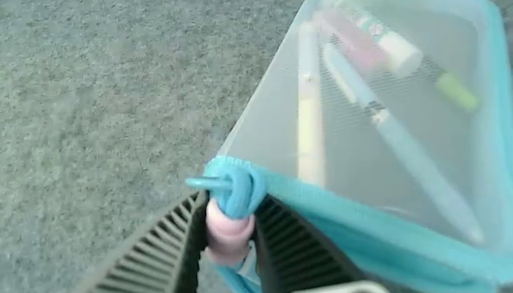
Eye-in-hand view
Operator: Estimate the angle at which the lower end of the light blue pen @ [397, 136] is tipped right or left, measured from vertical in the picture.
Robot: 38 degrees right
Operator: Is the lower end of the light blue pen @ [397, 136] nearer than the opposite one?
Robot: Yes
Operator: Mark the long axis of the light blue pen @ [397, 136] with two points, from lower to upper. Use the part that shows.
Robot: [481, 243] and [325, 44]
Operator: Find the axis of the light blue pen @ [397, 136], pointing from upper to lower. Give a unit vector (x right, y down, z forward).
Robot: (0.40, 0.78, -0.49)
